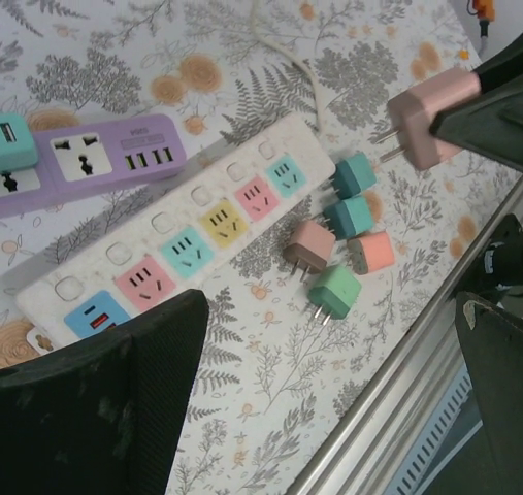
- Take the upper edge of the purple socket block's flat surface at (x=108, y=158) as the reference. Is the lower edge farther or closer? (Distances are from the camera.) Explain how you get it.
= Normal (right, down, forward): x=0.40, y=-0.14, z=-0.90
Result: Closer
